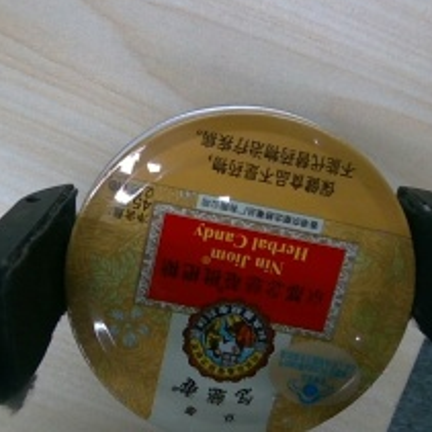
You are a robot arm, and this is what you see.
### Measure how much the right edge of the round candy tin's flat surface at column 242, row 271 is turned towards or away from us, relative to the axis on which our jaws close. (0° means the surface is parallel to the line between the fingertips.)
1° away.

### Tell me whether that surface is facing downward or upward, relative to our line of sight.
Down.

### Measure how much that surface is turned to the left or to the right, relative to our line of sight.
8° right.

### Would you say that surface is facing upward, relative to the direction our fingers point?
Yes.

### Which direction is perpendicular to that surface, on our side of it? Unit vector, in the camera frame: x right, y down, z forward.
[0.08, 0.17, -0.98]

